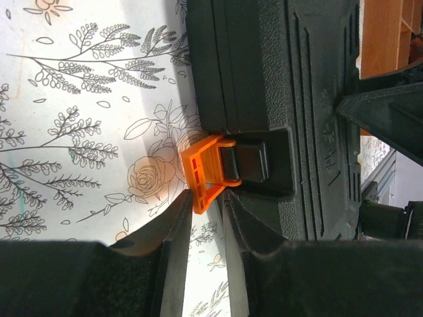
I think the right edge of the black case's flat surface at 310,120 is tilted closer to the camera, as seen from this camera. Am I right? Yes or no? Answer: No
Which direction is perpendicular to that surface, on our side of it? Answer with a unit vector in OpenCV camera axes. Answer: [0.69, 0.09, -0.72]
